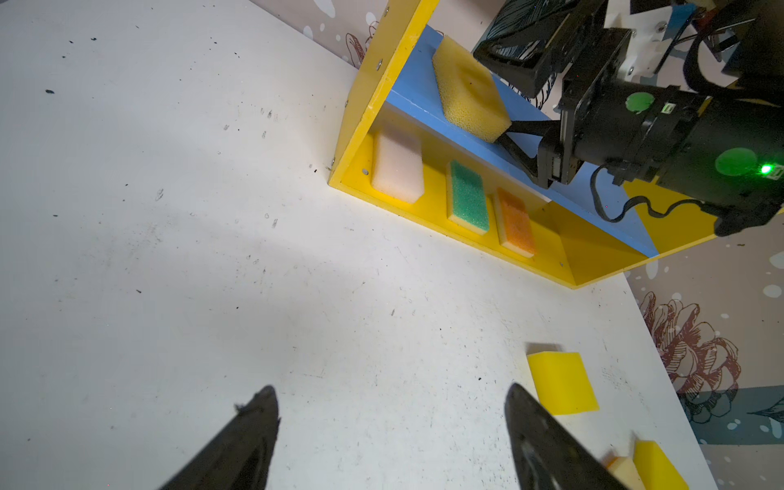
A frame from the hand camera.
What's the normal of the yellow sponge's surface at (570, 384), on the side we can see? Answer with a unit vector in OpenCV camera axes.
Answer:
(0.46, -0.47, -0.76)
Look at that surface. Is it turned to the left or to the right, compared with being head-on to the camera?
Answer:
to the right
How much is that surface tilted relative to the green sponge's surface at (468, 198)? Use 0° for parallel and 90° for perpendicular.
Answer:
1 deg
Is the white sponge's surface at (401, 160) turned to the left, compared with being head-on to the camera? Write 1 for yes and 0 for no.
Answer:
0
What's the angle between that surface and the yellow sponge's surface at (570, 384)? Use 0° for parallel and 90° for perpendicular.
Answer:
2 deg
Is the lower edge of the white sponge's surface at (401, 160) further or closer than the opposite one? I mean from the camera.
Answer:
closer
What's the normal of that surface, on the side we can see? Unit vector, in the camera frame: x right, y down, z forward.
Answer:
(0.49, -0.44, -0.75)
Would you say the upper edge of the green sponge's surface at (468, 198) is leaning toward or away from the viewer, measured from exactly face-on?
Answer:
away from the viewer
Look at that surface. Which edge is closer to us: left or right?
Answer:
the left edge
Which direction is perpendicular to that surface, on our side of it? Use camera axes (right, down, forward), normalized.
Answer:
(0.46, -0.45, -0.76)
